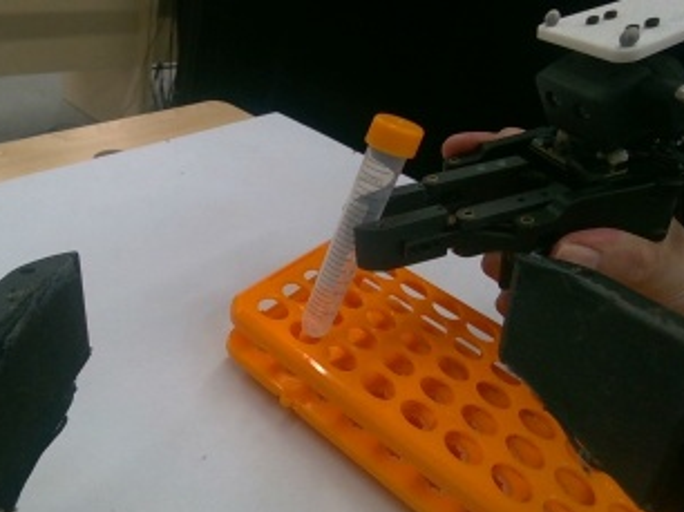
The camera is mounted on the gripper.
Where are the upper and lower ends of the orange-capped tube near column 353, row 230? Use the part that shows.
column 400, row 117 and column 308, row 336

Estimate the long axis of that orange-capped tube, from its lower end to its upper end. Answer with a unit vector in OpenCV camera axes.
[0.35, -0.85, -0.40]

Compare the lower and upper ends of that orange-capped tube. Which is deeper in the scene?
the lower end

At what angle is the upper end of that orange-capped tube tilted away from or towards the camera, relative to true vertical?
9 deg away from the camera

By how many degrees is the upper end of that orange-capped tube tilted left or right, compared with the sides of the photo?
23 deg right

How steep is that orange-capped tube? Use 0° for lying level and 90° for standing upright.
81 deg

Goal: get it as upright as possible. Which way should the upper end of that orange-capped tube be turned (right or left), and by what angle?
turn it 1 deg left

